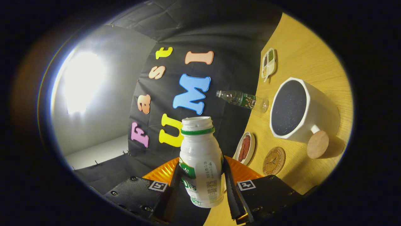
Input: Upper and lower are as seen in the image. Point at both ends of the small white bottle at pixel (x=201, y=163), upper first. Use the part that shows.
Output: (x=198, y=116) and (x=205, y=208)
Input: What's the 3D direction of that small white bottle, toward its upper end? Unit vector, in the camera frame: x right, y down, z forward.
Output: x=-0.05, y=-0.99, z=0.14
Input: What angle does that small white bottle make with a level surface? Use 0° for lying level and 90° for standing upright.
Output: 21 degrees
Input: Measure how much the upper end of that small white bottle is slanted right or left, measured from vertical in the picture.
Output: 5 degrees left
